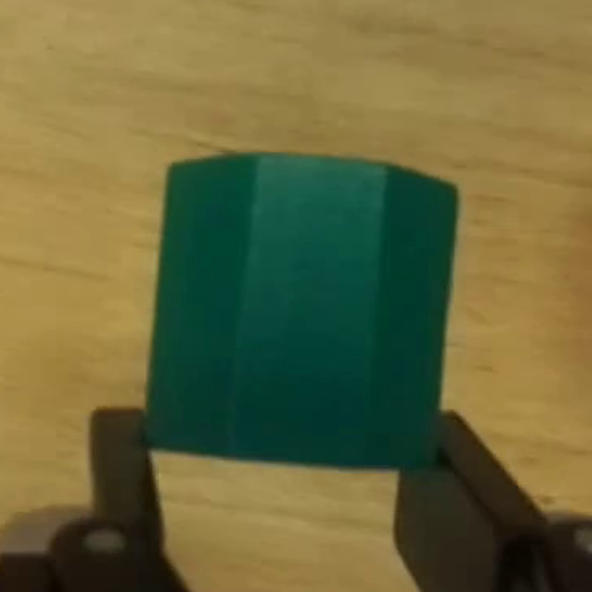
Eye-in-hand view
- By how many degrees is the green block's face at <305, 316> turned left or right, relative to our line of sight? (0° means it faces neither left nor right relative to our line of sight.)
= right by 9°
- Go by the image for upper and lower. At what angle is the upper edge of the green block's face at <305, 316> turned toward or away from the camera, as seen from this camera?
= toward by 3°
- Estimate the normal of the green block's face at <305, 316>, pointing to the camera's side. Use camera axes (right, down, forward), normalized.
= [0.15, 0.04, -0.99]
